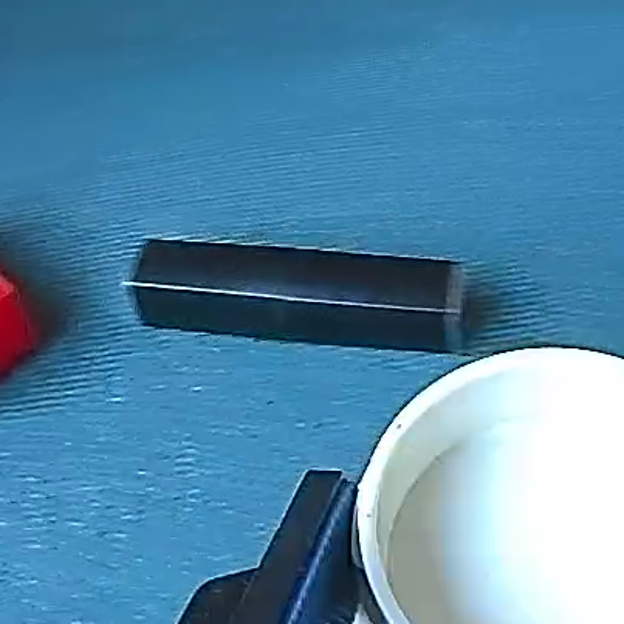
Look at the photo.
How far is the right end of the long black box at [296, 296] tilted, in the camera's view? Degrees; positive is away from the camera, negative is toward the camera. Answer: -15
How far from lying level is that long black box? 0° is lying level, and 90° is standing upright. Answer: 1°
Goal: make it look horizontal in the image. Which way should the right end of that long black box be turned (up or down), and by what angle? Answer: Turn it 6° up
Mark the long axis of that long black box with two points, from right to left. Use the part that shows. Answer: [466, 313] and [127, 278]
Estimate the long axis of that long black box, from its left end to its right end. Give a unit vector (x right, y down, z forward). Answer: [0.97, 0.10, -0.24]
